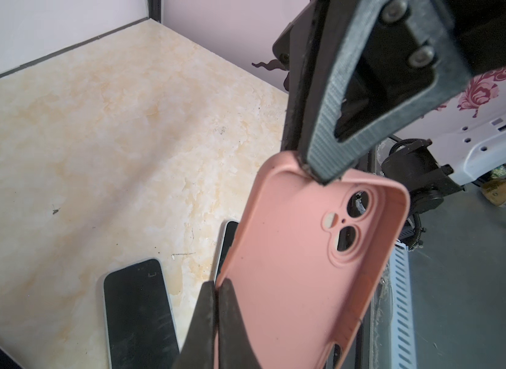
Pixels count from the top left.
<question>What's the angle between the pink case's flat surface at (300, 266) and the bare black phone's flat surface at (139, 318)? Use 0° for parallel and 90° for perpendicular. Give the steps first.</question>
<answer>Normal (right, down, forward): x=0.42, y=0.26, z=-0.87
Other normal: x=0.36, y=-0.51, z=-0.78
Result: 46°.</answer>
